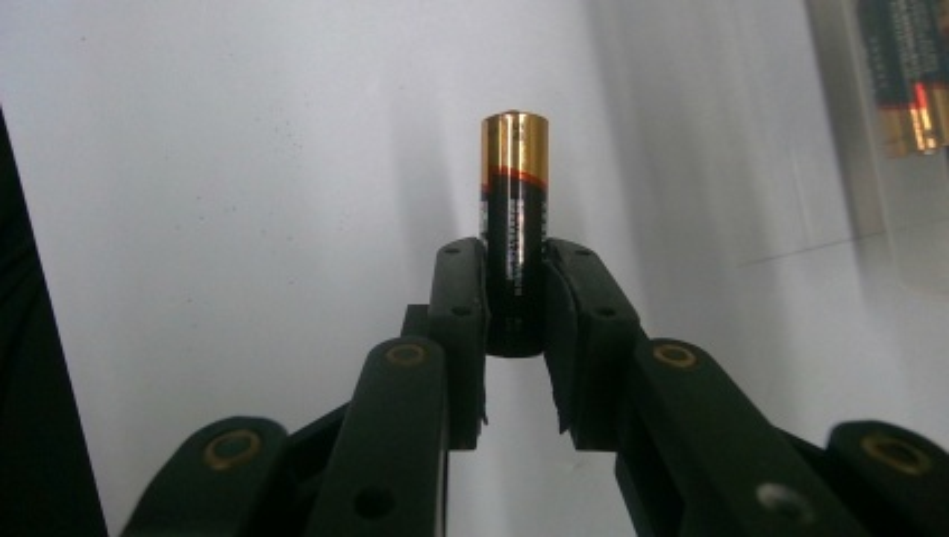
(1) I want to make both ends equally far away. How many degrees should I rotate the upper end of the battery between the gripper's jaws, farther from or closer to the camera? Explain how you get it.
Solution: Ends: upper (513, 112); lower (515, 356)
Axis, lower to upper (right, down, forward): (-0.02, -0.98, -0.17)
Result: Turn it 7 degrees farther from the camera.
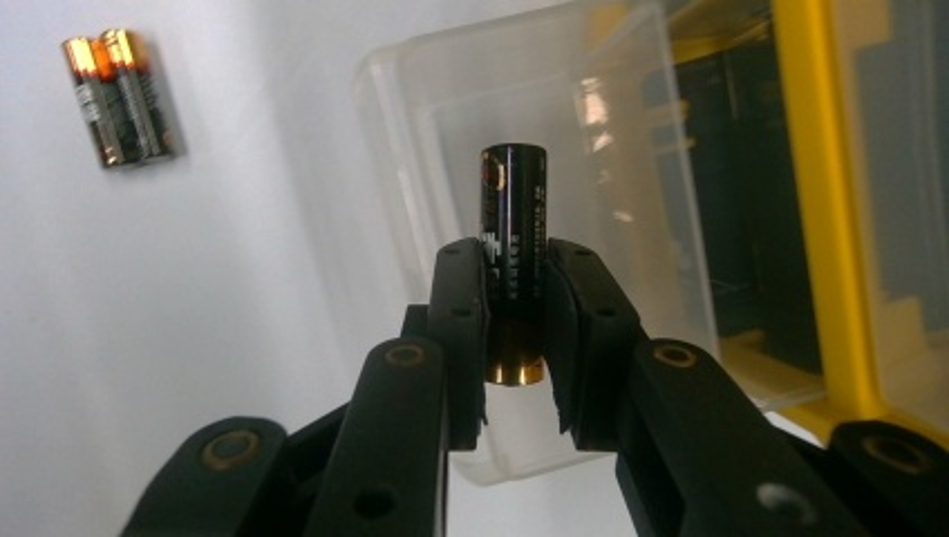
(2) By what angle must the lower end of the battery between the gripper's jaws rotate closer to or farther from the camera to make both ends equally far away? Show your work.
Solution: Ends: lower (516, 383); upper (512, 144)
Axis, upper to lower (right, down, forward): (0.02, 1.00, 0.05)
Result: Turn it 3 degrees closer to the camera.
